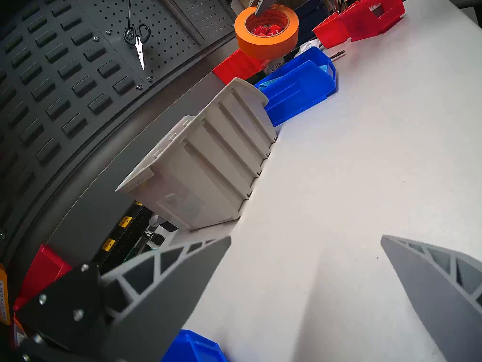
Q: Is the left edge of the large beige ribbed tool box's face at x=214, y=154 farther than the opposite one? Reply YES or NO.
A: NO
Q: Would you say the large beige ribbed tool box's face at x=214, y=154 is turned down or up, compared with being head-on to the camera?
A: up
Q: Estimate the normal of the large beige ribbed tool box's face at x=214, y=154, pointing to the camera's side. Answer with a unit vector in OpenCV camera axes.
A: (0.71, -0.16, -0.68)
